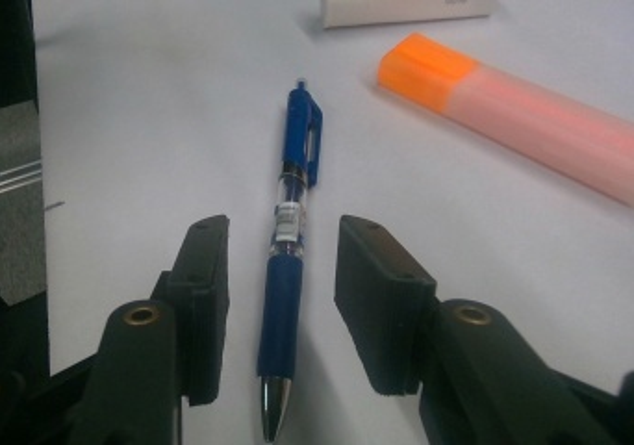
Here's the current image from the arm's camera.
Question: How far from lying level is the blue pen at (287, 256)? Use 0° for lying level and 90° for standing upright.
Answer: 0 deg.

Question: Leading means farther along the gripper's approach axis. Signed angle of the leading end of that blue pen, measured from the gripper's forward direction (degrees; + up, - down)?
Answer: 39

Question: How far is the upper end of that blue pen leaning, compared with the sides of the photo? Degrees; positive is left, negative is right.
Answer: -7

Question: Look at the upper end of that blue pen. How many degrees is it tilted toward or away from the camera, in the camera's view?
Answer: 35 deg away.

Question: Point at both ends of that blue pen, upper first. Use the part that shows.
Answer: (307, 80) and (265, 441)

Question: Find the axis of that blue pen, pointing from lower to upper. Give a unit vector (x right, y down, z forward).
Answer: [0.06, -0.83, 0.56]

